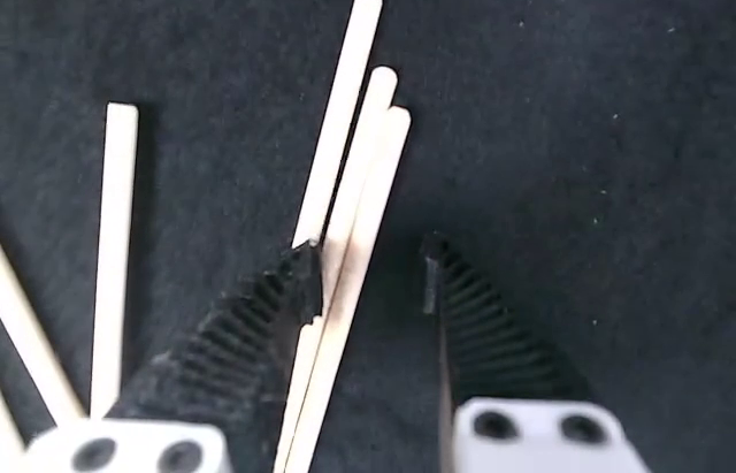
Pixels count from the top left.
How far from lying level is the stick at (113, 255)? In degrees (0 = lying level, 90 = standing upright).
0 degrees
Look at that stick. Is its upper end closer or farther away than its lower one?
closer
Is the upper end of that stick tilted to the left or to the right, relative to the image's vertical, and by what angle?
3 degrees to the right
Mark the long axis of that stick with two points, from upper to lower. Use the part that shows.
(122, 104) and (103, 417)
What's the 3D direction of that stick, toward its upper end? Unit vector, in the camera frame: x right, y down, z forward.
[0.15, -0.95, -0.27]
